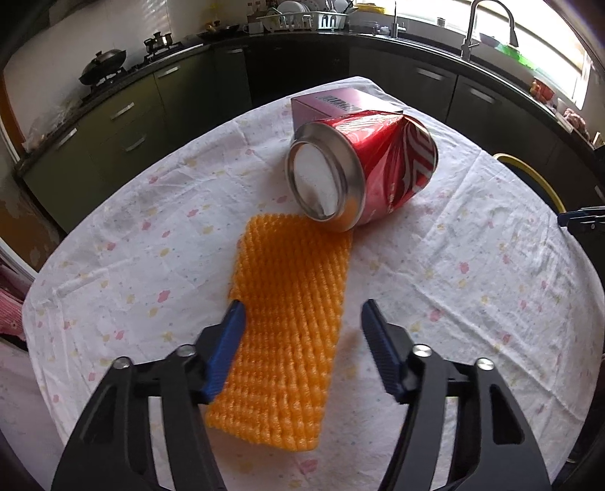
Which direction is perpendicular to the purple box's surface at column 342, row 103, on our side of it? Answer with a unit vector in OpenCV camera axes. [-0.04, -0.55, -0.83]
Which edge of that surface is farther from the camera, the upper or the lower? upper
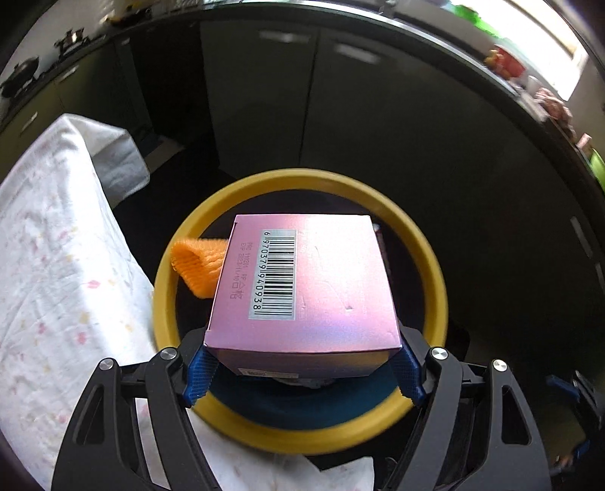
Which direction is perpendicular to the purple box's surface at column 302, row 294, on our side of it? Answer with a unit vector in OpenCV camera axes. [-0.04, -0.67, -0.74]
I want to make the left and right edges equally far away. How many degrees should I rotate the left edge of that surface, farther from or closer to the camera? turn it closer to the camera by 2°
